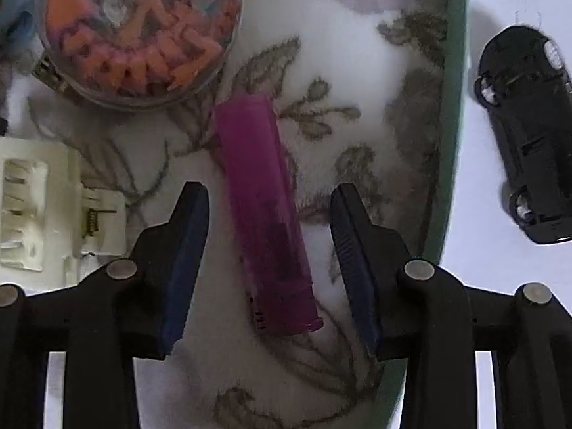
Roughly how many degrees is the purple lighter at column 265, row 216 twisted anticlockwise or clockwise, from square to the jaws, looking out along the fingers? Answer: 13 deg anticlockwise
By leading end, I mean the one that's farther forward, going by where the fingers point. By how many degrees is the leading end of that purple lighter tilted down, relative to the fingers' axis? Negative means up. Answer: -60
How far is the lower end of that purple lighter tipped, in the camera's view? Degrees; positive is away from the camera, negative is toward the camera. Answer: 3
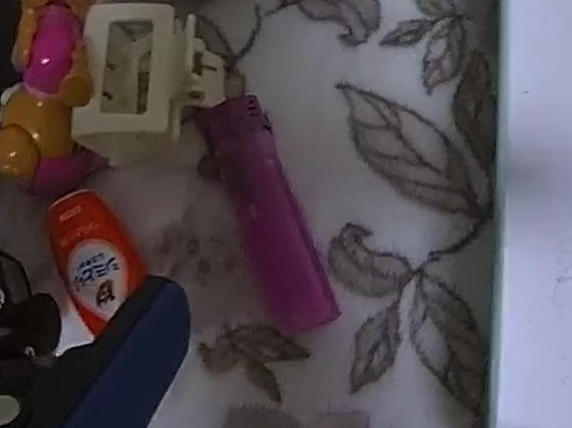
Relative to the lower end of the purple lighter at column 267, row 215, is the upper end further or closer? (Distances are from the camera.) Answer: further
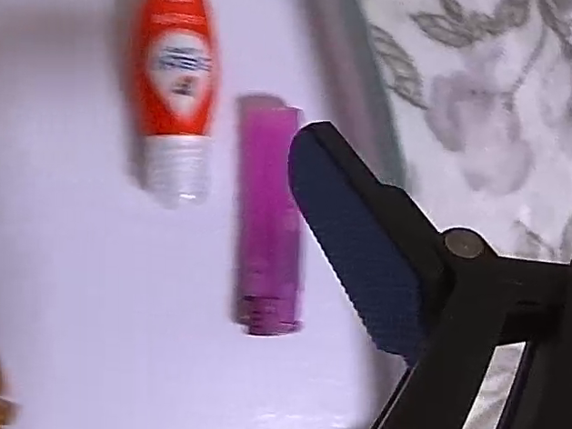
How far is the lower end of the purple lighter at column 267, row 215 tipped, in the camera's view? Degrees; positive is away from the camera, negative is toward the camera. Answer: -3
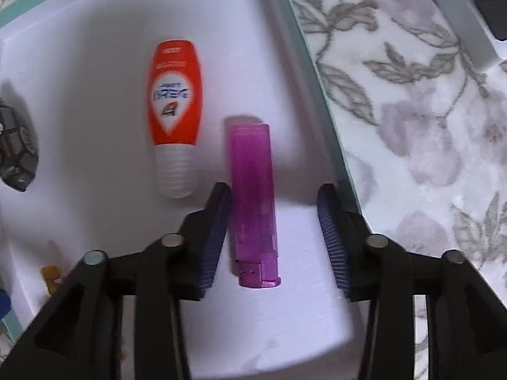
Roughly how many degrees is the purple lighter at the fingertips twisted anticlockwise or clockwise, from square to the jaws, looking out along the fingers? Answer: 5 deg anticlockwise
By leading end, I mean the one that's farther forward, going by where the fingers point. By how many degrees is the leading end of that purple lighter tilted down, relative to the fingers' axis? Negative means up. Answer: -61
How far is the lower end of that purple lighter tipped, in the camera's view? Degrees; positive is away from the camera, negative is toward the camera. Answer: 4
